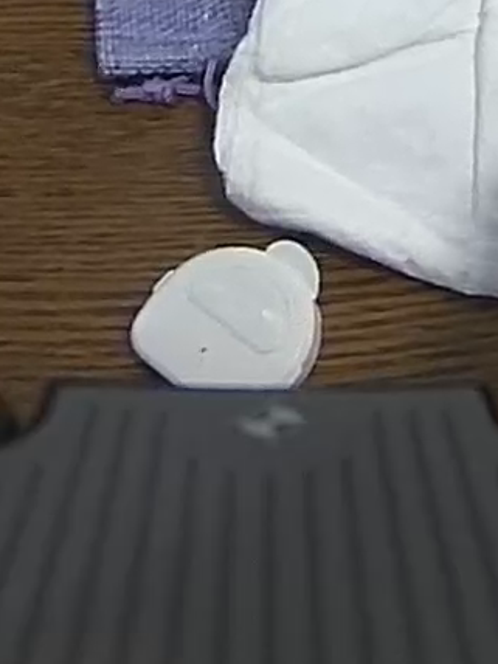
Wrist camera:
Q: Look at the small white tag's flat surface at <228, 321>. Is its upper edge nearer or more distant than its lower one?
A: More distant.
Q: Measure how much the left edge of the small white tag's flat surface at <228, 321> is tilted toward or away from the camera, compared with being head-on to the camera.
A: Away from the camera by 6°.
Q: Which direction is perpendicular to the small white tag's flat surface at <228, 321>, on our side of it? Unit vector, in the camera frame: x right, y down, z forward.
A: (-0.08, -0.29, -0.95)
